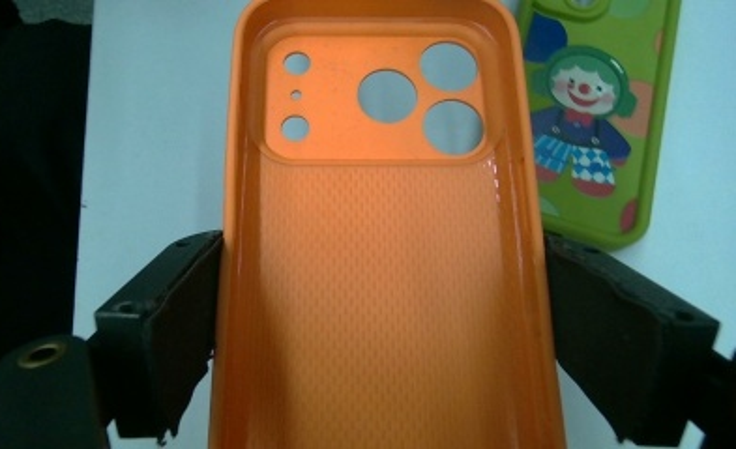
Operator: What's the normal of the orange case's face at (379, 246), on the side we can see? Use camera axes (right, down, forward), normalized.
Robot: x=0.08, y=-0.21, z=-0.97
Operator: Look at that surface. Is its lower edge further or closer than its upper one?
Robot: Closer.
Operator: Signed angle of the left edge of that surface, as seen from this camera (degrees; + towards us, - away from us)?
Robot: 6
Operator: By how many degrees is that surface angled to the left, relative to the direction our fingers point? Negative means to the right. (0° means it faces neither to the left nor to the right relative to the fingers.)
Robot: 0
